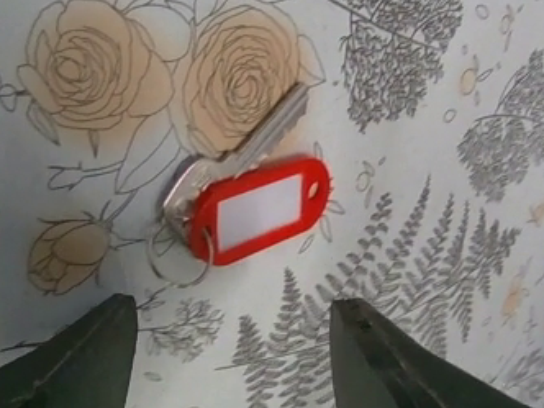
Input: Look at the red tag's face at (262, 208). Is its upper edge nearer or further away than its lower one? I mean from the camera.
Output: Nearer
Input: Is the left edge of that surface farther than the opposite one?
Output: No
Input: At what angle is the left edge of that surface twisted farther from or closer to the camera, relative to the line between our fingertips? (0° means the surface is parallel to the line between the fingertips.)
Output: 40 degrees closer to the camera
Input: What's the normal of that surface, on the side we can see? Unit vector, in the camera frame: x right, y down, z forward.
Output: [0.67, 0.32, -0.67]
